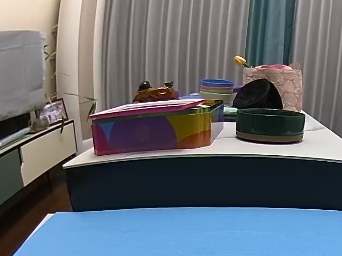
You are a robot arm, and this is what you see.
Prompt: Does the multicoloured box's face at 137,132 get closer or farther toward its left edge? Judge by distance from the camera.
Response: farther

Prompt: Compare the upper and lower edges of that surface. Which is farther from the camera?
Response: the lower edge

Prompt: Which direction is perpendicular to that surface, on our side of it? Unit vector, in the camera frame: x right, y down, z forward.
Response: (-0.30, 0.20, -0.93)

